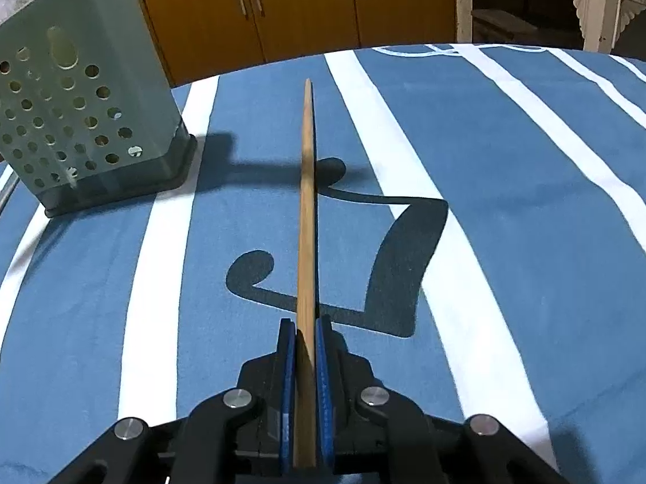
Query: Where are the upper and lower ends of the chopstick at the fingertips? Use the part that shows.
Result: (308, 79) and (305, 467)
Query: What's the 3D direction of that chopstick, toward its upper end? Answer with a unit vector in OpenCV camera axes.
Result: [-0.02, -0.77, 0.64]
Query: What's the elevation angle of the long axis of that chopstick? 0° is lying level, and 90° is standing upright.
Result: 0°
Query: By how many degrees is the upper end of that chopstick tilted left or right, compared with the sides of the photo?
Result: 0°
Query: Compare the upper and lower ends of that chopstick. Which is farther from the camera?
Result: Upper
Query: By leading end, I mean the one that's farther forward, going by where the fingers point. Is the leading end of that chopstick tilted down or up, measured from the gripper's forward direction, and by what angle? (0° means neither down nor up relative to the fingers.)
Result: Up by 35°
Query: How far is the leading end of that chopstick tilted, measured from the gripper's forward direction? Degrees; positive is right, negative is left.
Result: 1
